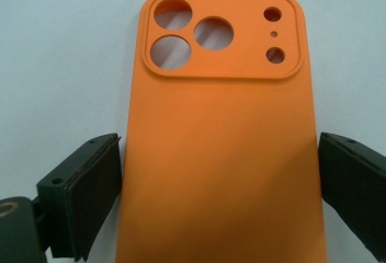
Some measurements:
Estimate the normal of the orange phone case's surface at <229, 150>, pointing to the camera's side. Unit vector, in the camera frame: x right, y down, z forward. (-0.03, -0.22, -0.98)
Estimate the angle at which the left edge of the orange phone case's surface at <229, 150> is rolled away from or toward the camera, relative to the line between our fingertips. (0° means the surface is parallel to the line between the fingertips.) 2° away
